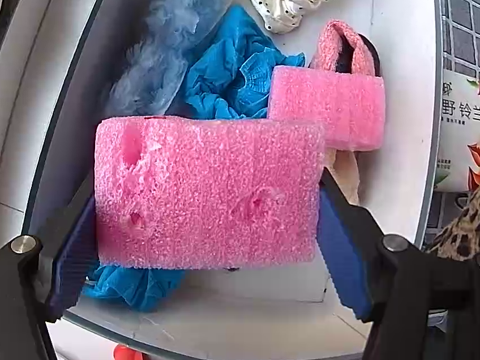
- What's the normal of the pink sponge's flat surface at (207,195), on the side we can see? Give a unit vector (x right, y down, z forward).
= [0.17, 0.16, -0.97]
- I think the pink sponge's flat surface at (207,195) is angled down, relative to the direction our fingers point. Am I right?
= No.
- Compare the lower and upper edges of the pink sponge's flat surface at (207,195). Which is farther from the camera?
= The lower edge.
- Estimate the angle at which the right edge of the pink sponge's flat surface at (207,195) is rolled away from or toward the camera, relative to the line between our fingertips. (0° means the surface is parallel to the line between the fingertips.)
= Away from the camera by 4 degrees.
